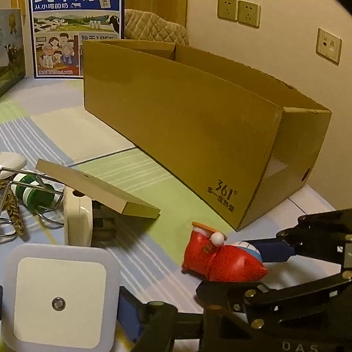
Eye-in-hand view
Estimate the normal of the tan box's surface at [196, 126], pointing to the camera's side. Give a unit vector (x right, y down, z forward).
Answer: x=-0.73, y=0.26, z=-0.64
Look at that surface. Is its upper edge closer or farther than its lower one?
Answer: Closer
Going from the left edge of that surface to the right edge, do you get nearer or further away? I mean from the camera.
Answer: Nearer
